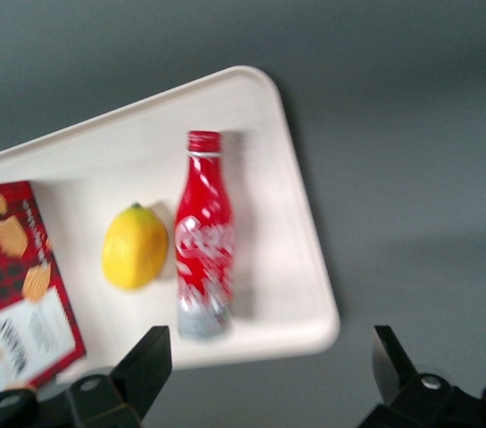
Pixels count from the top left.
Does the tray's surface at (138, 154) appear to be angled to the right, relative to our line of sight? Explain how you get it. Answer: Normal (right, down, forward): x=-0.31, y=0.17, z=-0.94
Result: No
